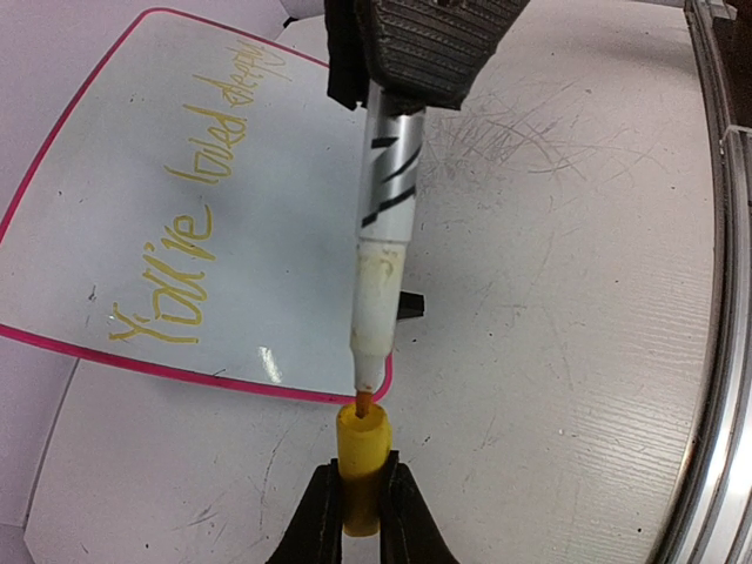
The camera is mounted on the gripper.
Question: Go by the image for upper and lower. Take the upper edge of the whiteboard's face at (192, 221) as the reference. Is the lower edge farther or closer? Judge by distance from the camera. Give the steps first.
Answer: Normal (right, down, forward): x=0.52, y=-0.39, z=-0.76
Result: closer

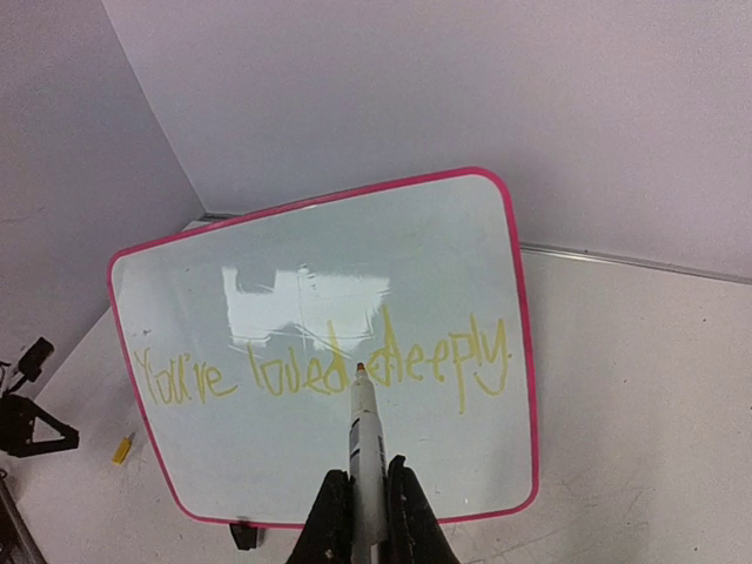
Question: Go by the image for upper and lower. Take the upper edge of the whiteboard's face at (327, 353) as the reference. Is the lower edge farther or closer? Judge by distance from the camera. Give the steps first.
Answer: Normal (right, down, forward): x=-0.16, y=0.14, z=-0.98
Result: farther

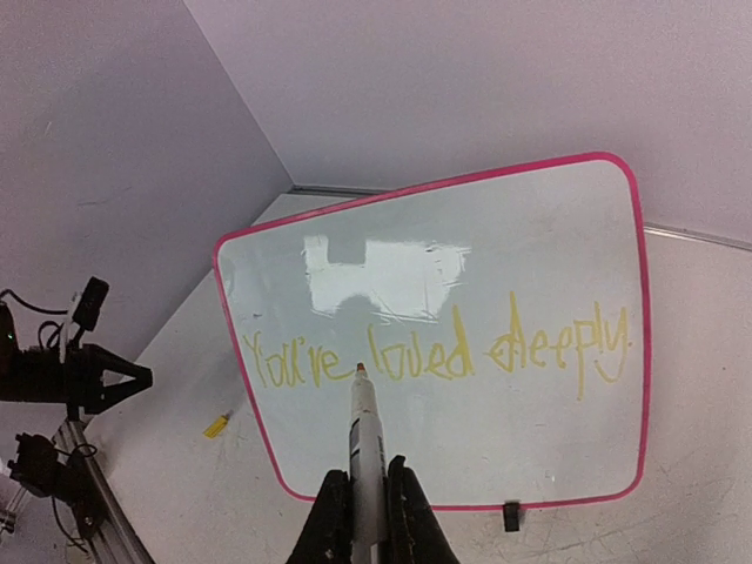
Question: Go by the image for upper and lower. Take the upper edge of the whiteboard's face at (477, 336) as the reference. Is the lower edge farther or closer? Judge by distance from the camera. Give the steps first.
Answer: Normal (right, down, forward): x=-0.34, y=0.22, z=-0.91
Result: farther

